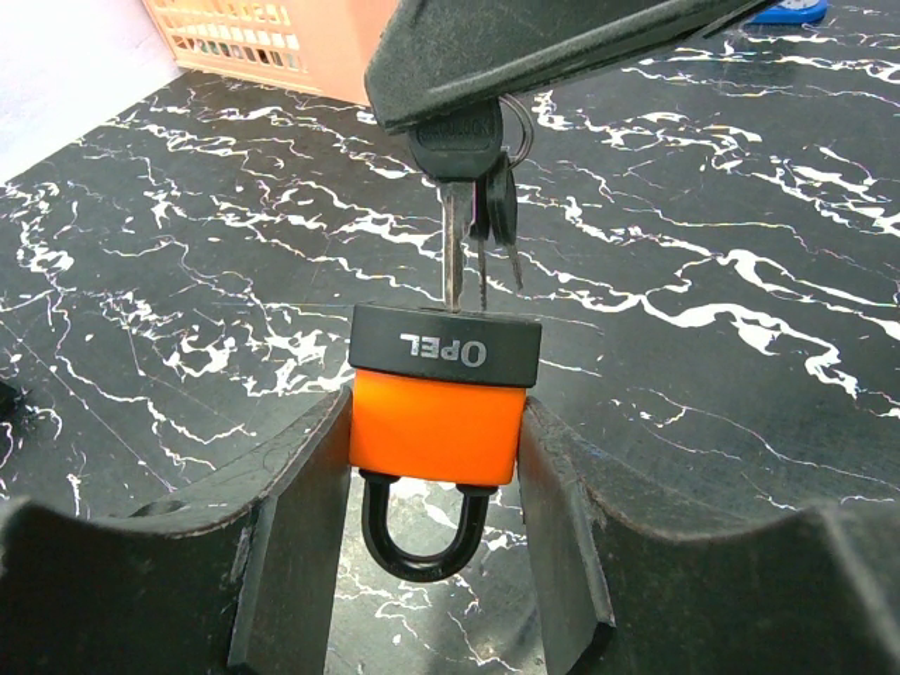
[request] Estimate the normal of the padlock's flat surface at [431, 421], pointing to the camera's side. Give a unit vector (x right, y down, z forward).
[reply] [-0.02, 0.14, -0.99]
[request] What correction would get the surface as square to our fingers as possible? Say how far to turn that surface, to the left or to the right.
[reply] Turn it to the right by 2°.
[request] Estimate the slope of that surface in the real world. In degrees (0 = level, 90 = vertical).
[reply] 49°.
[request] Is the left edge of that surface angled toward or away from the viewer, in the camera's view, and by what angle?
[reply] Away from the viewer by 3°.
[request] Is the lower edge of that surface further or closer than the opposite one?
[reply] Further.
